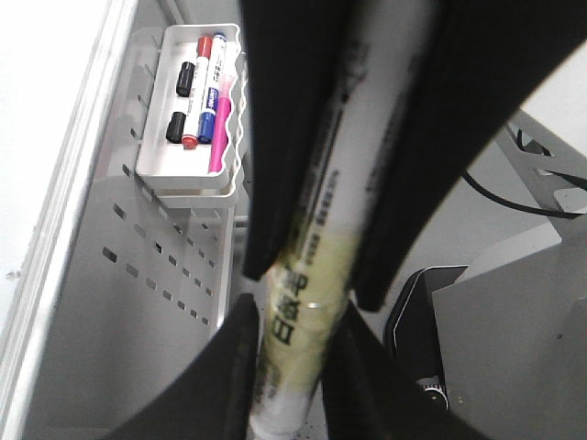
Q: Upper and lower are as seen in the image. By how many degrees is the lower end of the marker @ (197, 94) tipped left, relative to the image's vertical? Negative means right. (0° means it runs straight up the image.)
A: 9
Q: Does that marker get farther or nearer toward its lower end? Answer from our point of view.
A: nearer
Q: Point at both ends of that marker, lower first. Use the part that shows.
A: (187, 149) and (206, 36)
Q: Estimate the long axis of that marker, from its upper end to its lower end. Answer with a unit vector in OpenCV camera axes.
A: (-0.04, 0.90, -0.42)
